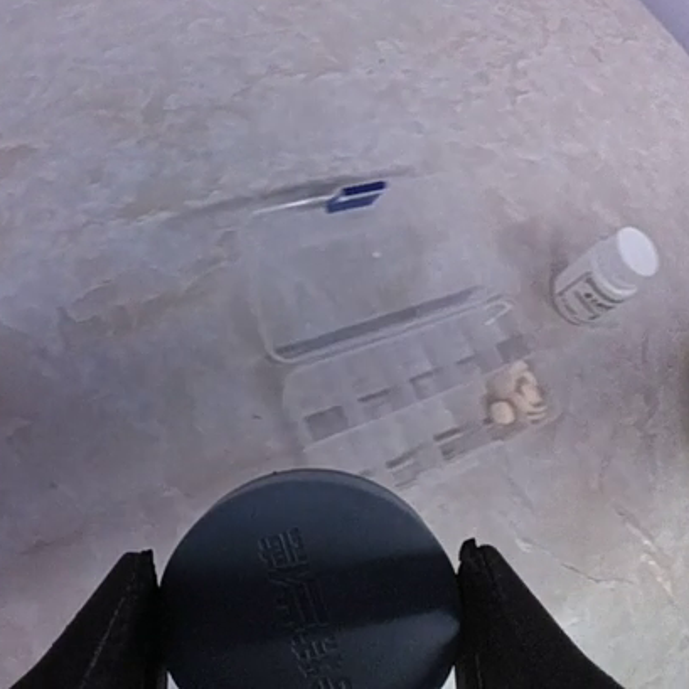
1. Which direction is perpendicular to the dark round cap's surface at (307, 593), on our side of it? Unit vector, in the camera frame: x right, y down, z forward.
x=0.03, y=-0.34, z=-0.94
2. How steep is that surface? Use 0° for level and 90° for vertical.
15 degrees
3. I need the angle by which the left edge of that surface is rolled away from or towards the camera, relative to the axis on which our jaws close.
1 degree away
